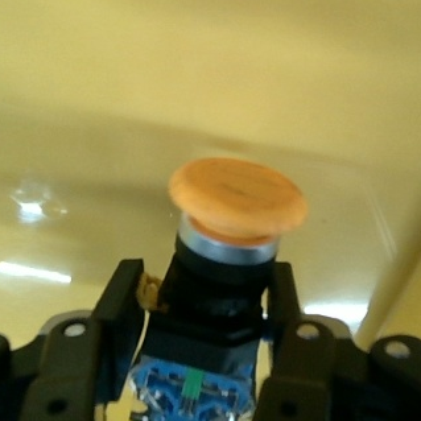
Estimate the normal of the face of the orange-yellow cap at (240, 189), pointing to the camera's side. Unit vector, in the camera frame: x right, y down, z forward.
[0.16, -0.77, -0.61]

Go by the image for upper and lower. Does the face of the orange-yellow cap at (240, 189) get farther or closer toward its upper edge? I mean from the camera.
farther

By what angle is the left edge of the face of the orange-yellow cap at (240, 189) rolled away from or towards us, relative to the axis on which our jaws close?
towards by 12 deg

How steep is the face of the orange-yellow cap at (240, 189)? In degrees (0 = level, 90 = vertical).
88 deg

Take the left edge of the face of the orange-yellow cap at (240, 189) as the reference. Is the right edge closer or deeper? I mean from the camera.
deeper

